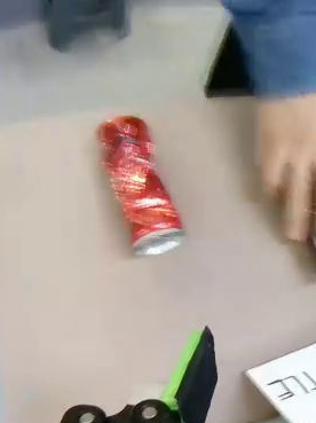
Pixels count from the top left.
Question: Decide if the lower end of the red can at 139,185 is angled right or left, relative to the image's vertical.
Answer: Right.

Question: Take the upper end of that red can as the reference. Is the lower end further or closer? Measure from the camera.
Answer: Closer.

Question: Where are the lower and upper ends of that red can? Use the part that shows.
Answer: 165,252 and 116,117

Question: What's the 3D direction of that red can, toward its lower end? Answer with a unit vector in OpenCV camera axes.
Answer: (0.35, 0.88, -0.32)

